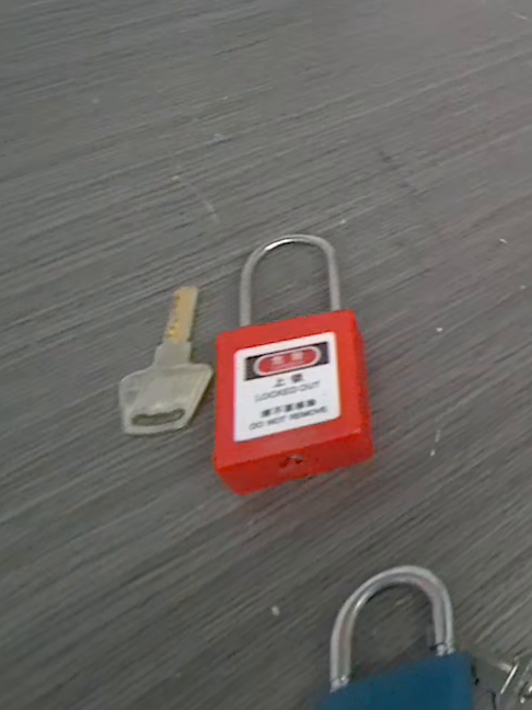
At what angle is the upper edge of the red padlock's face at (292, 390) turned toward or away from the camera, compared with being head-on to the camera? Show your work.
Normal (right, down, forward): [-0.27, -0.53, -0.81]
Result: away by 31°
